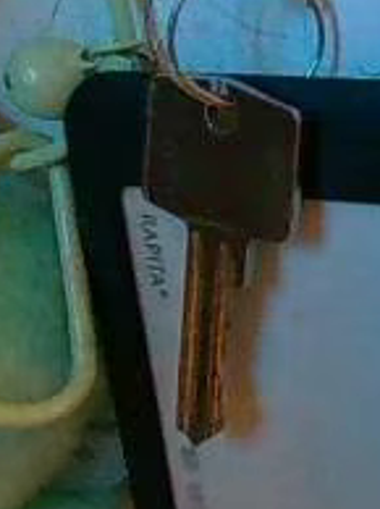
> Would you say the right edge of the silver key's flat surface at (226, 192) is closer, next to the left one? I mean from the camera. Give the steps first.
Normal (right, down, forward): x=-0.61, y=0.26, z=-0.75
Result: yes
